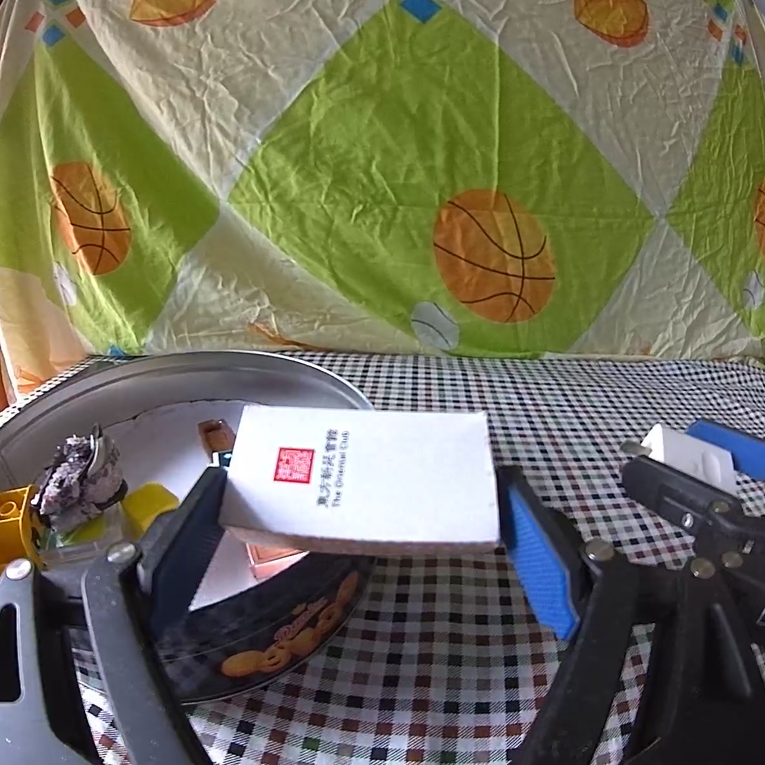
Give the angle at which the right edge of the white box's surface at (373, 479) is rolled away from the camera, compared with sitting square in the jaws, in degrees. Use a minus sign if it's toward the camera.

-6

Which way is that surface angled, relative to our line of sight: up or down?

up

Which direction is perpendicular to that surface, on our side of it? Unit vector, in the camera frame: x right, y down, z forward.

(-0.04, -0.59, -0.80)

